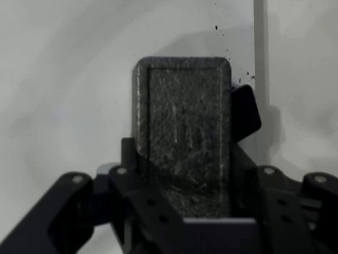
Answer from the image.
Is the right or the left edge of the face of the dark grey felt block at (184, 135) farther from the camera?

Right

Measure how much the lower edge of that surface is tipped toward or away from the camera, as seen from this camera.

Toward by 1°

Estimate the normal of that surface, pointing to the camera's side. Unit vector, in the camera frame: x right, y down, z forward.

x=0.16, y=-0.04, z=-0.99

